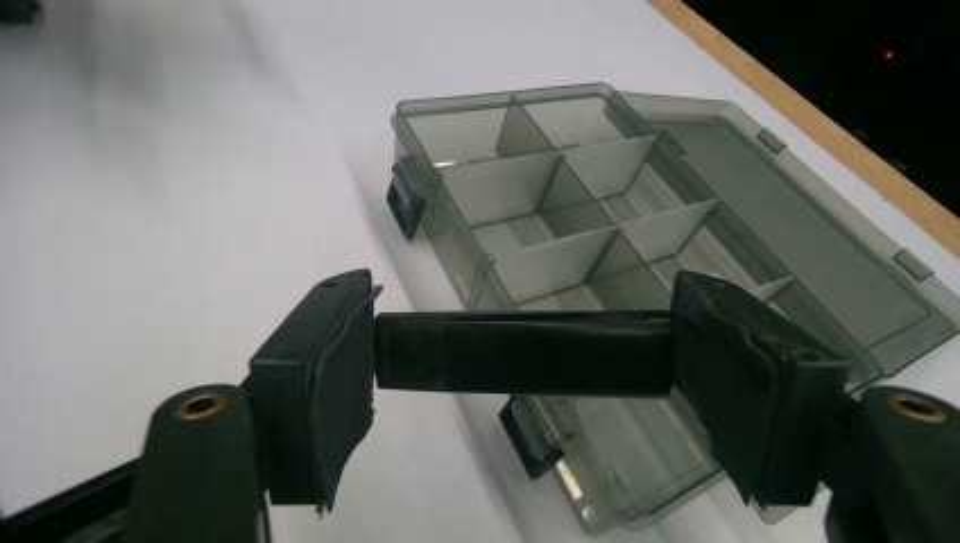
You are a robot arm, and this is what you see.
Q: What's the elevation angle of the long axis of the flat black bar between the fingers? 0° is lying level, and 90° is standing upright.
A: 17°
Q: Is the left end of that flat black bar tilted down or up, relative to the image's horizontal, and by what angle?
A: 1° down
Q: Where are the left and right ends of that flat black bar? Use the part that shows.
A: 374,355 and 673,351
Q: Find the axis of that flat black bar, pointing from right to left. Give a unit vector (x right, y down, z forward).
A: (-0.99, 0.03, 0.10)
